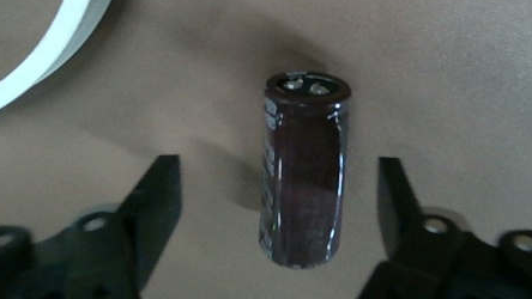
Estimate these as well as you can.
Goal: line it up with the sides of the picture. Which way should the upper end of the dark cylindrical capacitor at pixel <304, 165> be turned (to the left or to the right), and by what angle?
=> turn it left by 1 degree
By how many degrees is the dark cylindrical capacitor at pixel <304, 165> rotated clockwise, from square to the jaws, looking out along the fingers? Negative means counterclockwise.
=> 2
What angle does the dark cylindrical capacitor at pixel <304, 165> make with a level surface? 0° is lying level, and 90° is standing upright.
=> 2 degrees
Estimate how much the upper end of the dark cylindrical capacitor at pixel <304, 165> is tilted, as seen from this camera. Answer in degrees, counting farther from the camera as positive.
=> -29
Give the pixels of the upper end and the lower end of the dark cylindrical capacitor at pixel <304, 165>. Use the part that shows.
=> <306, 72> and <302, 268>
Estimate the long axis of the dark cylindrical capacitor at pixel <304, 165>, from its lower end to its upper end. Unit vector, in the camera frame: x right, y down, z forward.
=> [0.00, -0.90, -0.44]
